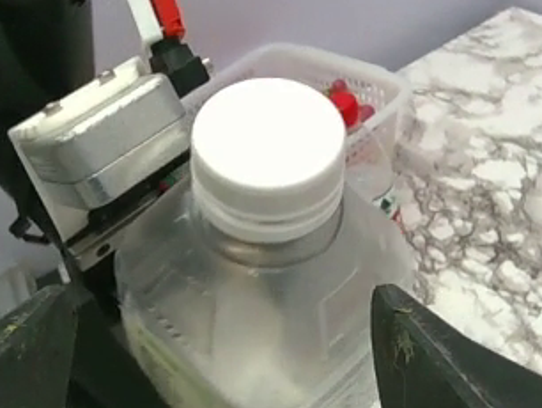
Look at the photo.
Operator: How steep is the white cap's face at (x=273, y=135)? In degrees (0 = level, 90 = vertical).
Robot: 20 degrees
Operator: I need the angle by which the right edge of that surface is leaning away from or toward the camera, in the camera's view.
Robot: 1 degree toward
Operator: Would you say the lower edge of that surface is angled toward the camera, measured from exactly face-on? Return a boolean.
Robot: true
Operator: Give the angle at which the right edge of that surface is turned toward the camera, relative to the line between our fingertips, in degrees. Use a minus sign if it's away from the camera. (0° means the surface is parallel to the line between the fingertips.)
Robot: 2
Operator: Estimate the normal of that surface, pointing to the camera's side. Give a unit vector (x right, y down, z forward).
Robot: x=-0.02, y=-0.65, z=-0.76
